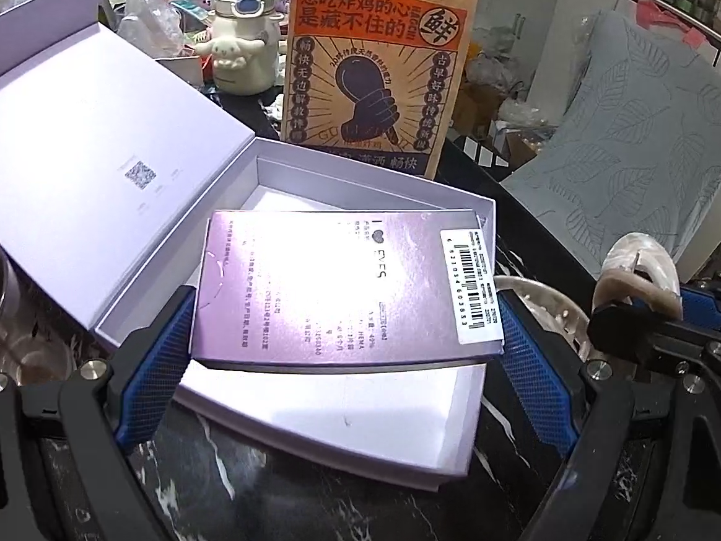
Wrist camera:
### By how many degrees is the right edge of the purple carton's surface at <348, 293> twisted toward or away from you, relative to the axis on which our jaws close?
0°.

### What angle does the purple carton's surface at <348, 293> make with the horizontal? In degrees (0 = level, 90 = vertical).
12°.

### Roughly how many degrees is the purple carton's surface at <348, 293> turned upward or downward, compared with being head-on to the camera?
Up by 19°.

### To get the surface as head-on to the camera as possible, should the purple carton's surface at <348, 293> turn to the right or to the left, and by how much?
Turn it left by 2°.

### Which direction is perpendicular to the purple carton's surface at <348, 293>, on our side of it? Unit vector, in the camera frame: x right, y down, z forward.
[0.06, -0.38, -0.92]

